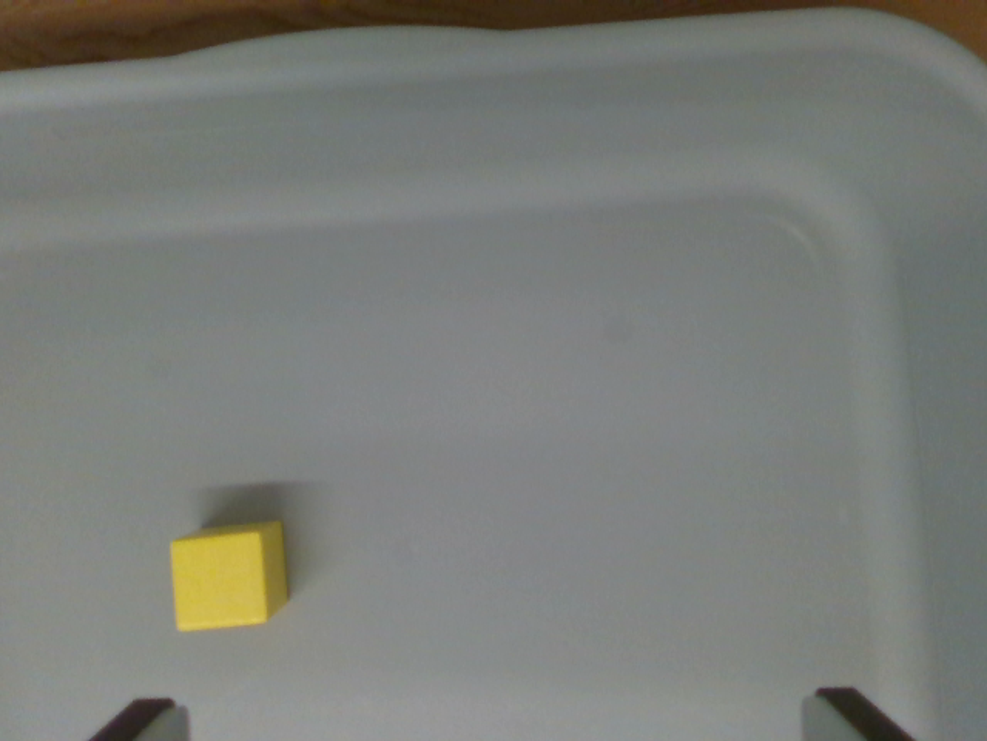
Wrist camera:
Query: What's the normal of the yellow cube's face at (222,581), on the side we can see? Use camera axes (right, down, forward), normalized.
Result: [0.05, -0.05, -1.00]
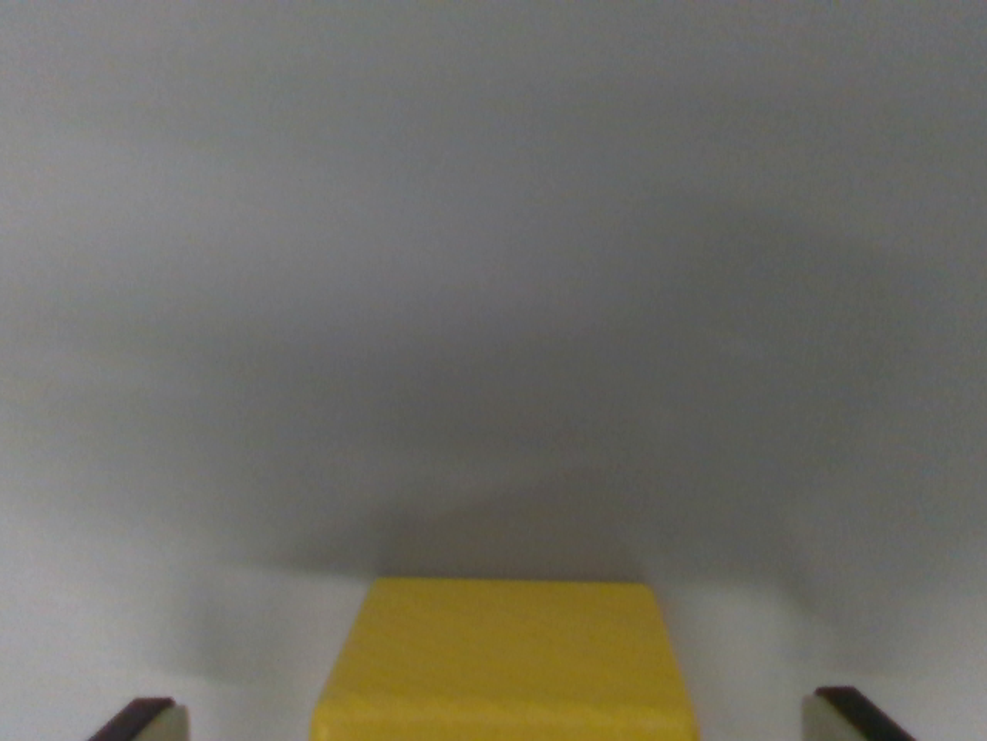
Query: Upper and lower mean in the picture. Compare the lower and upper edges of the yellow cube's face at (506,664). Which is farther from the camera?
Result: The upper edge.
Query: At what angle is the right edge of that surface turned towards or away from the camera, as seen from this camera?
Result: 4° away from the camera.
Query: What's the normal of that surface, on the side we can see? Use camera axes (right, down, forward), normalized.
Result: [0.02, -0.99, -0.12]
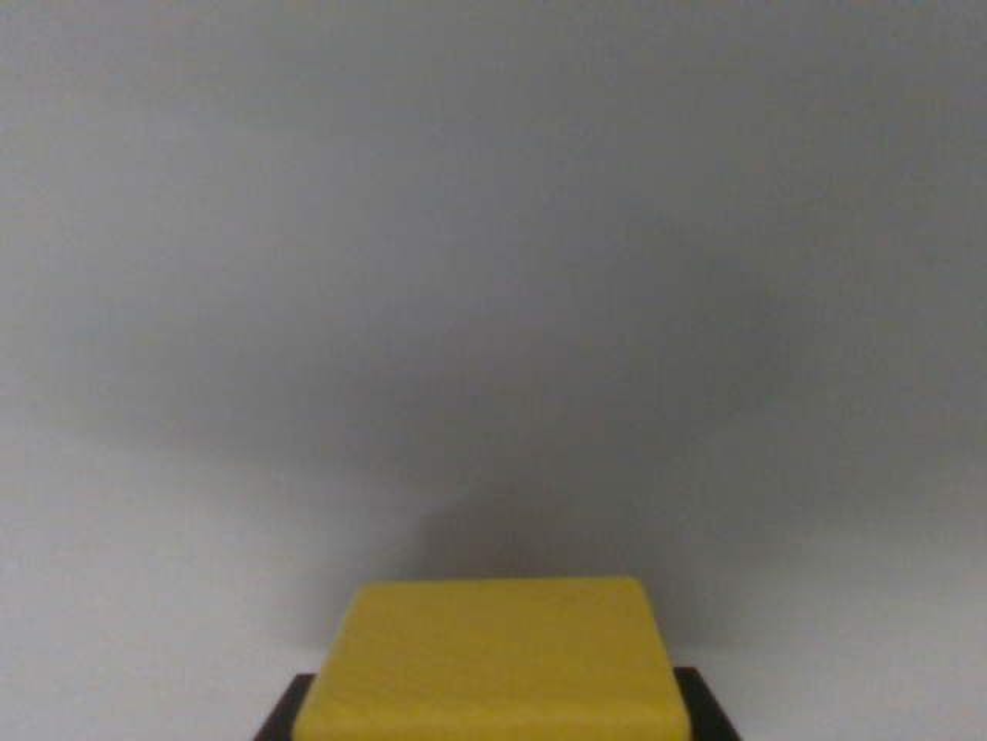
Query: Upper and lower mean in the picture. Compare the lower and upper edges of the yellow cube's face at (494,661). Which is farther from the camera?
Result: The upper edge.
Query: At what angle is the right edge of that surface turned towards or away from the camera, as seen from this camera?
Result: 2° towards the camera.
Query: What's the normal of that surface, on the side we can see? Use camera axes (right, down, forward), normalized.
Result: [-0.02, -0.98, -0.22]
